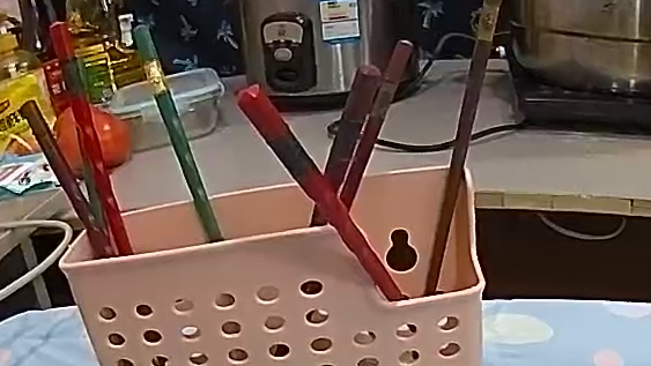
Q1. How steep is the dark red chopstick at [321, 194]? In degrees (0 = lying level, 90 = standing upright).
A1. 56°

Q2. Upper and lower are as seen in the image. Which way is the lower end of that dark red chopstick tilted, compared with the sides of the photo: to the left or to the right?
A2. Right

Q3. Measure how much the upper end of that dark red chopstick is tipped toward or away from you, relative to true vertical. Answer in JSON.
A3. {"direction": "toward", "degrees": 29}

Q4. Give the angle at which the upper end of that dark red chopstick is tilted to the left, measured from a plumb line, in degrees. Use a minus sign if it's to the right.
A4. 21

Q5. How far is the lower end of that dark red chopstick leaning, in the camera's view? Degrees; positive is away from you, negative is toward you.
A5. 46

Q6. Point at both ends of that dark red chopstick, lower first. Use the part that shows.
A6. [399, 302] and [243, 88]

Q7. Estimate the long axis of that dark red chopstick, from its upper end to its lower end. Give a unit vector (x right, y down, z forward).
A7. (0.41, 0.59, 0.69)

